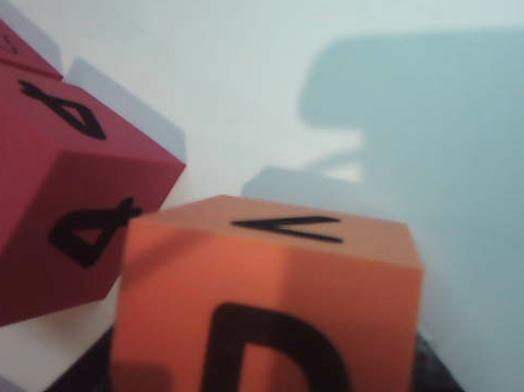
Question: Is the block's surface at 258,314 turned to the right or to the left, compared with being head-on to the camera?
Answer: to the left

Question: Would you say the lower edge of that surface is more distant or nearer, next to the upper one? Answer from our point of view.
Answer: more distant

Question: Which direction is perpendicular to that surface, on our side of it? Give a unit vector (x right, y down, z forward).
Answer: [-0.20, 0.10, -0.97]

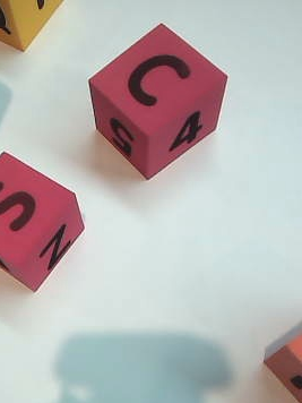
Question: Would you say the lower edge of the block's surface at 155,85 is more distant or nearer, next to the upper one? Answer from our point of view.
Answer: nearer

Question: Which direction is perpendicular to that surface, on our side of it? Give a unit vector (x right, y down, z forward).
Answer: [0.00, -0.40, -0.92]

